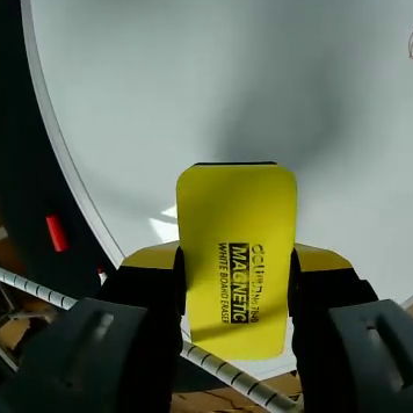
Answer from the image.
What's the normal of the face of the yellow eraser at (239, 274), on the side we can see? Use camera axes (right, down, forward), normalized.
[-0.14, 0.23, -0.96]
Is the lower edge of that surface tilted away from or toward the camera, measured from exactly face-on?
Away from the camera.
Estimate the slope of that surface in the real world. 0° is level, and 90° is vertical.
4°.
